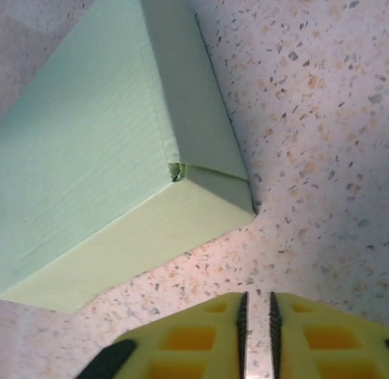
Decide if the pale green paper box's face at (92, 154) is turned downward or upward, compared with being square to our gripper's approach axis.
up
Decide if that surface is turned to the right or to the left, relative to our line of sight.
left
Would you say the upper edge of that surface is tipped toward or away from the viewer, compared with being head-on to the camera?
away
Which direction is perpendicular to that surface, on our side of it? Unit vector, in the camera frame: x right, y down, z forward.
[-0.68, -0.10, -0.73]
